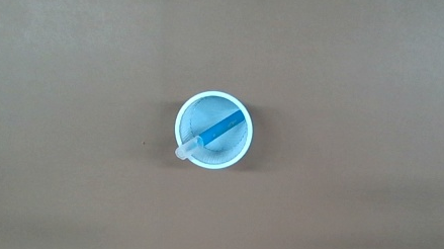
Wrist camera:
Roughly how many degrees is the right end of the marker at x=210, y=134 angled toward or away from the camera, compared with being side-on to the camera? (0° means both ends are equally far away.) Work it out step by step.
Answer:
Ends: right x=243, y=114; left x=177, y=155
Axis, left to right (right, down, forward): (0.59, -0.36, 0.72)
Result: 45° away
